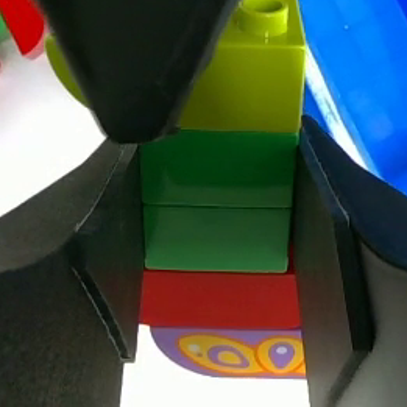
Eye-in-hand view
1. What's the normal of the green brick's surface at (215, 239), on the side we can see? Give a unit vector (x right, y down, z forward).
(-0.08, 0.62, -0.78)
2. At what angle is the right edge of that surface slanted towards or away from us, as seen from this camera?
towards by 4°
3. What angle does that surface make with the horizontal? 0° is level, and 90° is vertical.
30°
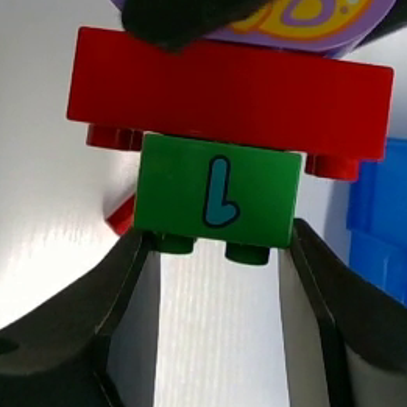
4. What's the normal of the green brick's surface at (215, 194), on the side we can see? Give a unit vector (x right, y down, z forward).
(-0.04, 0.13, -0.99)
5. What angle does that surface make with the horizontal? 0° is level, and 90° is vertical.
20°
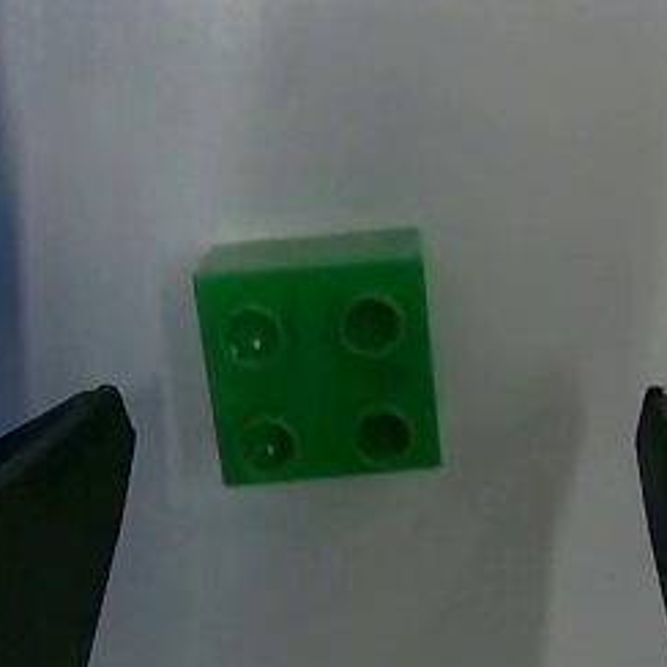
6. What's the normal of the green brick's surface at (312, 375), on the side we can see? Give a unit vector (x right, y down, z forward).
(-0.04, 0.24, -0.97)
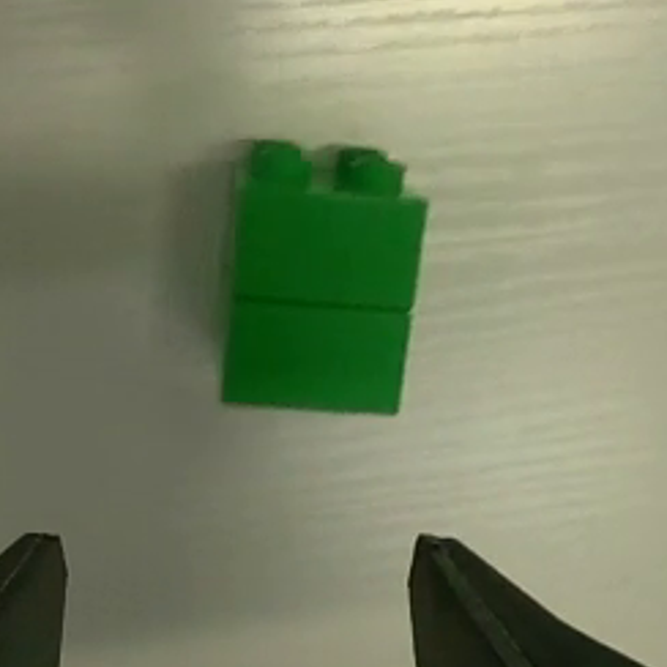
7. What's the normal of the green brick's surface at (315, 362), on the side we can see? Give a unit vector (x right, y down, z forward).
(0.13, 0.28, -0.95)
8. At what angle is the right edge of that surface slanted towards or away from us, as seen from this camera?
away by 7°
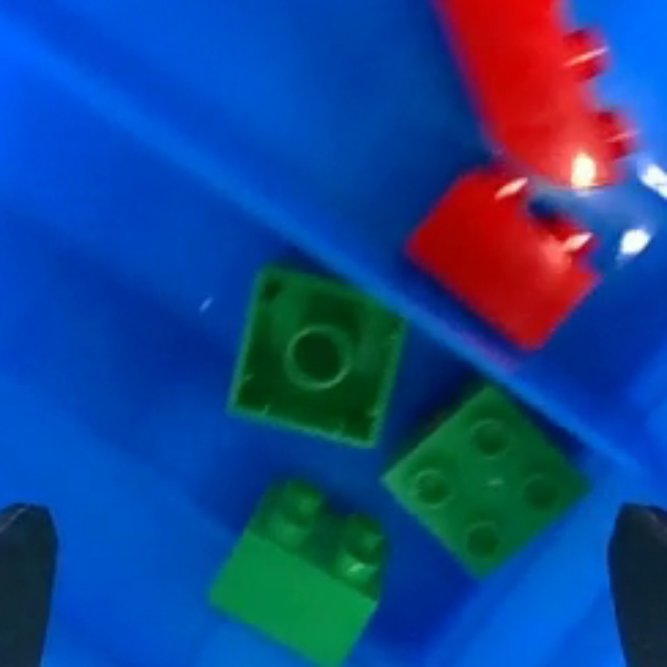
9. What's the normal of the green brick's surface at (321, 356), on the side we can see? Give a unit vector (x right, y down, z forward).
(-0.18, 0.10, -0.98)
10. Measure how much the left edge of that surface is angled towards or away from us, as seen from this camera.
away by 11°
